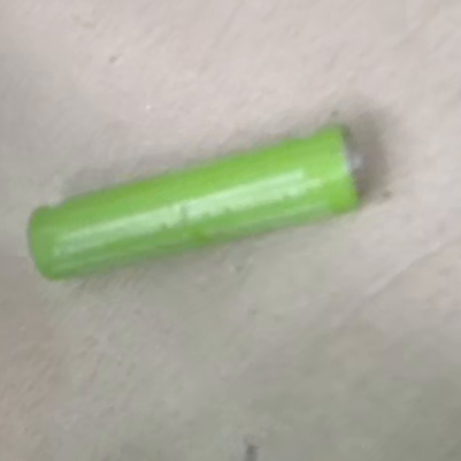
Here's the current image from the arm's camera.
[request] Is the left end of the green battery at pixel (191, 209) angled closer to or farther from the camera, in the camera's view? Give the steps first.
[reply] Ends: left (30, 253); right (363, 162)
Axis, right to left (right, down, forward): [-0.94, 0.23, 0.25]
Result: Farther
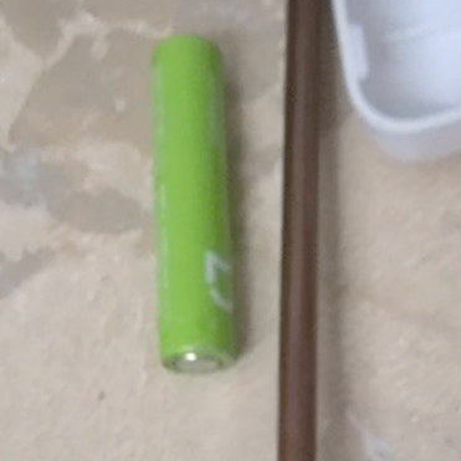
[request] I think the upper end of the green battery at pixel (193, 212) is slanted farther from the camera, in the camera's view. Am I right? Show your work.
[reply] Ends: upper (187, 36); lower (198, 372)
Axis, lower to upper (right, down, forward): [-0.03, -0.91, 0.42]
Result: Yes
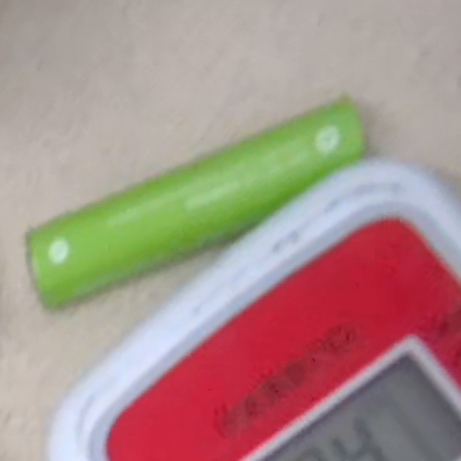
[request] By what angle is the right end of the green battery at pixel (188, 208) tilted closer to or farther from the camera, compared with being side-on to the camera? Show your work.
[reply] Ends: right (363, 127); left (34, 279)
Axis, left to right (right, down, forward): [0.94, -0.31, 0.15]
Result: Farther by 7°
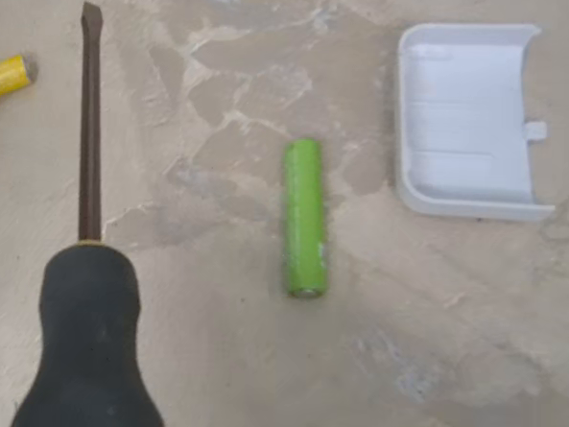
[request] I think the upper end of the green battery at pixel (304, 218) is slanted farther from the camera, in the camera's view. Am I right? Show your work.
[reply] Ends: upper (302, 138); lower (307, 297)
Axis, lower to upper (right, down, forward): [-0.02, -0.93, 0.38]
Result: Yes
